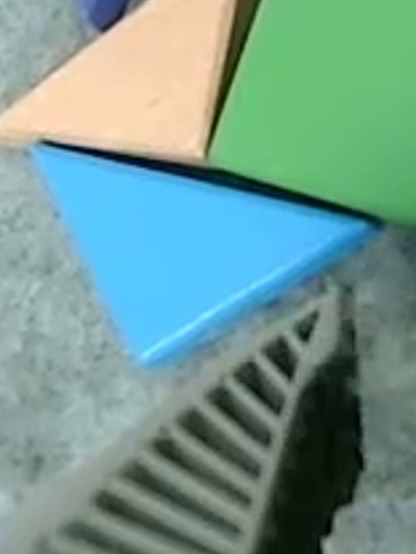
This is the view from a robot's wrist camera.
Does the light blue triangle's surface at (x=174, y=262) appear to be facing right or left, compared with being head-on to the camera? Left
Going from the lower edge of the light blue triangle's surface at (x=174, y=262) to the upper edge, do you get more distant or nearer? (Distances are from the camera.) More distant
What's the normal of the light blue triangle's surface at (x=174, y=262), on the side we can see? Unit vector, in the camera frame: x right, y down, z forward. (-0.44, -0.17, -0.88)
